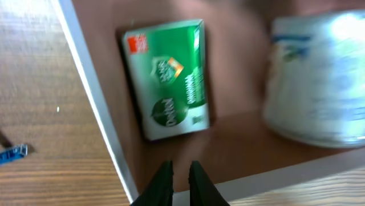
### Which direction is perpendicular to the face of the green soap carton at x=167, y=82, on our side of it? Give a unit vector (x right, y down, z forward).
(0.11, 0.42, -0.90)

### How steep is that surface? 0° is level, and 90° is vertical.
3°

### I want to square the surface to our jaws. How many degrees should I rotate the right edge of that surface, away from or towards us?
turn it towards us by 6°

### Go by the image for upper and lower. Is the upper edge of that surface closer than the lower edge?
yes

